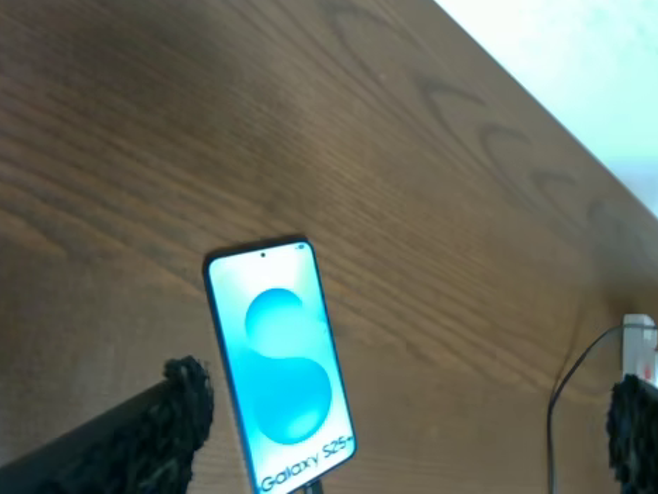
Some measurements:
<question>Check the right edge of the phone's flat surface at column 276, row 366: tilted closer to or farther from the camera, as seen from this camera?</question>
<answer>Farther.</answer>
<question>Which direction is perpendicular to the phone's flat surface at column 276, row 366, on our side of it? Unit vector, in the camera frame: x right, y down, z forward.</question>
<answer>(0.51, -0.13, -0.85)</answer>
